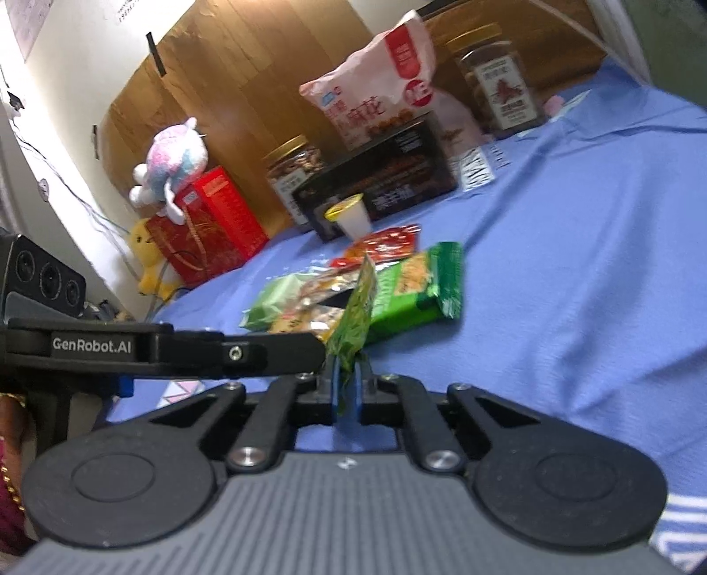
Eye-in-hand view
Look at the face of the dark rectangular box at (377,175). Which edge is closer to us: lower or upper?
upper
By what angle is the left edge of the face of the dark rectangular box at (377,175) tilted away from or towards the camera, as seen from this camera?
away by 14 deg
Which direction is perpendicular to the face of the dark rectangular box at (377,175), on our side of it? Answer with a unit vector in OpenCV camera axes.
x=-0.30, y=0.58, z=-0.76
